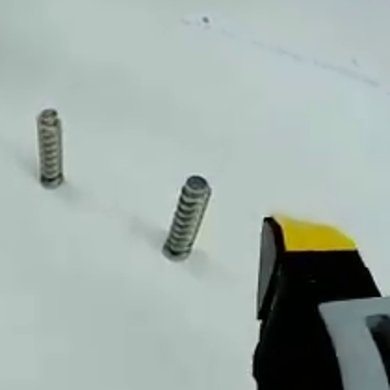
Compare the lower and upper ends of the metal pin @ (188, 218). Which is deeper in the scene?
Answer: the lower end
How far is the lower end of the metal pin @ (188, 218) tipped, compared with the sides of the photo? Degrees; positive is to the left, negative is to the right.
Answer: 19
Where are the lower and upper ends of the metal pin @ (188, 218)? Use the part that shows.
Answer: (172, 259) and (201, 176)
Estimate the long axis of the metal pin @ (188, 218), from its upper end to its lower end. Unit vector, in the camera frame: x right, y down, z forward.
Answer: (-0.21, 0.70, 0.68)
